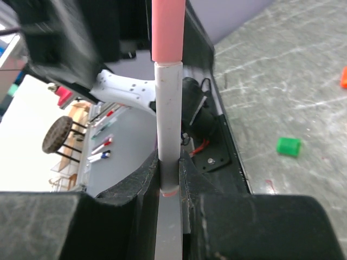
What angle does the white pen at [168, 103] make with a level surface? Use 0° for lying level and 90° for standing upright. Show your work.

Ends: lower [170, 196]; upper [166, 0]
Axis, upper to lower (right, down, forward): x=0.00, y=0.80, z=0.60
Up: x=-0.63, y=-0.43, z=-0.64
Result: 47°

